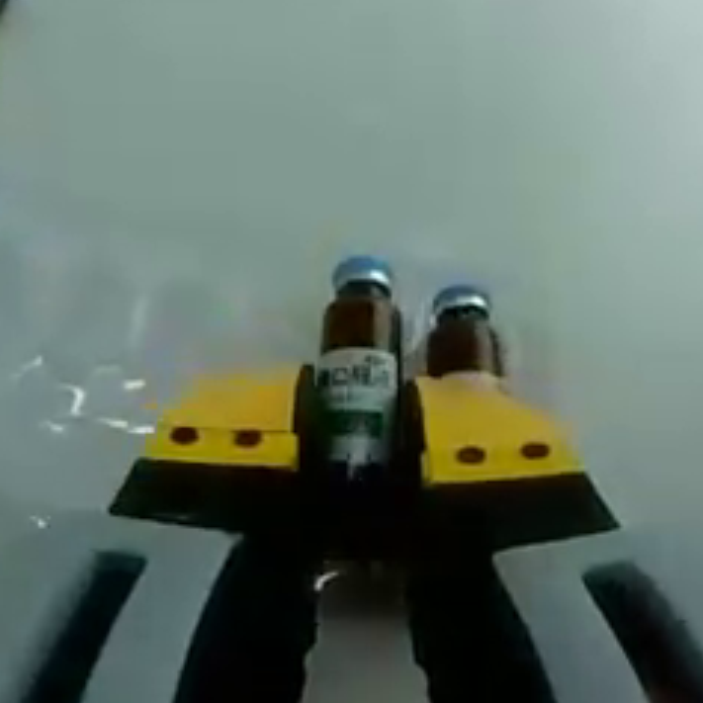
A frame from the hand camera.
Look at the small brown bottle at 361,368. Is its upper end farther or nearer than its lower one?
Farther.

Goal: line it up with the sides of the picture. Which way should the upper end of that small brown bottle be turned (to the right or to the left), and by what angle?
Turn it 4 degrees left.

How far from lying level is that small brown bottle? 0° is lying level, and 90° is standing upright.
10 degrees.

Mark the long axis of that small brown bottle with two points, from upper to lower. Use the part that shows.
368,256 and 354,479

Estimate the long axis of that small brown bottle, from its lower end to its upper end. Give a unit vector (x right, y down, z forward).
(0.06, -0.79, 0.61)

